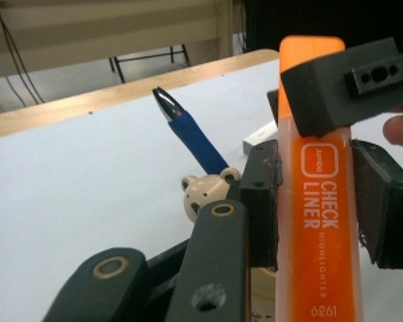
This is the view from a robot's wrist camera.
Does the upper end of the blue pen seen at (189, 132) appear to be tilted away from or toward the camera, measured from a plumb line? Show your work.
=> Ends: upper (155, 88); lower (220, 172)
Axis, lower to upper (right, down, forward): [-0.59, -0.78, -0.22]
Up: [-0.10, -0.78, -0.62]
Result: away
